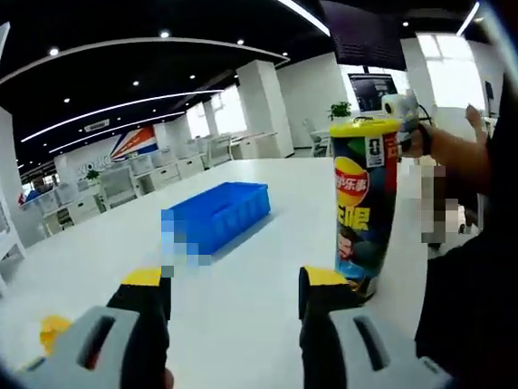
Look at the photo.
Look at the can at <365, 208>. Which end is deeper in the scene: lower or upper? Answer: The lower end.
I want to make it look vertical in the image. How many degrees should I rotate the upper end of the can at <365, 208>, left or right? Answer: Turn it left by 2 degrees.
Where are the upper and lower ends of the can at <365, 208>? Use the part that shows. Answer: <359, 119> and <354, 296>
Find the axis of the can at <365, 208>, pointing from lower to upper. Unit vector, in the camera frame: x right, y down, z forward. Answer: x=-0.21, y=-0.92, z=-0.34
